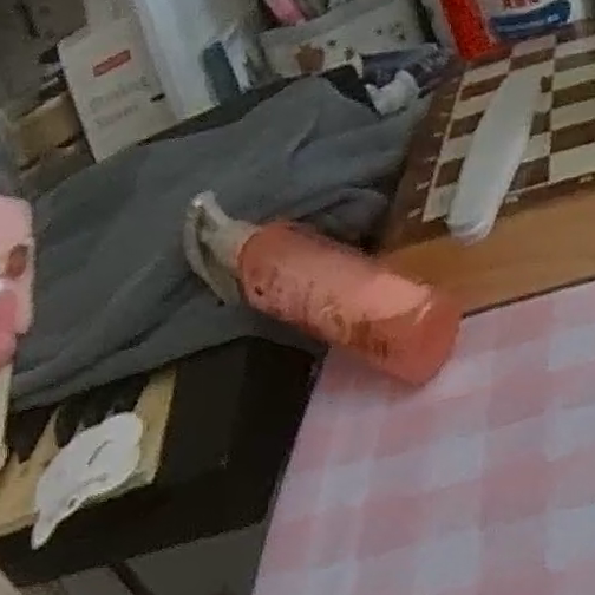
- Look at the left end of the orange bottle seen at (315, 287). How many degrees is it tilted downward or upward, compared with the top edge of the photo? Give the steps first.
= Ends: left (181, 222); right (452, 350)
Result: 25 deg up
